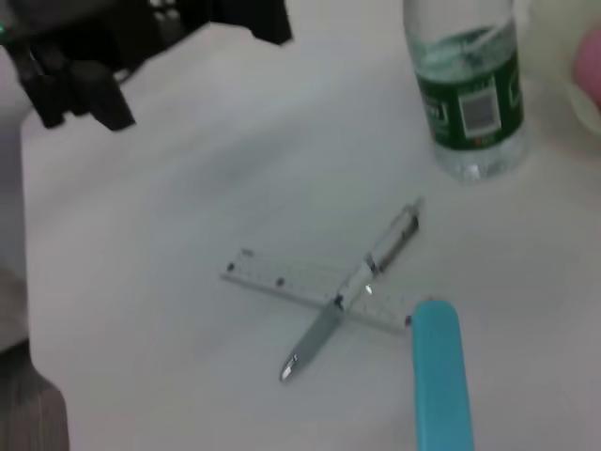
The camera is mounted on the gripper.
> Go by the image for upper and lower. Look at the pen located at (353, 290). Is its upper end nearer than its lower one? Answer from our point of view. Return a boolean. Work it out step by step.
Ends: upper (424, 201); lower (280, 380)
Axis, lower to upper (right, down, forward): [0.63, -0.70, 0.33]
Result: false
